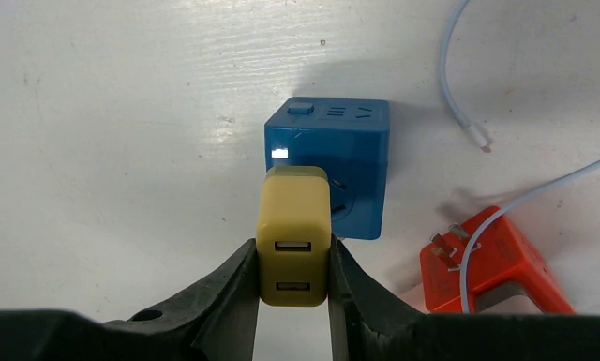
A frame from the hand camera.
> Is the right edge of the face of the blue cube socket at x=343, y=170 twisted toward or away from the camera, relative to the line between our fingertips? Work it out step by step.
Normal (right, down, forward): (-0.19, 0.44, -0.88)
Line between the fingertips: (1.00, 0.00, -0.03)
Result: Toward the camera.
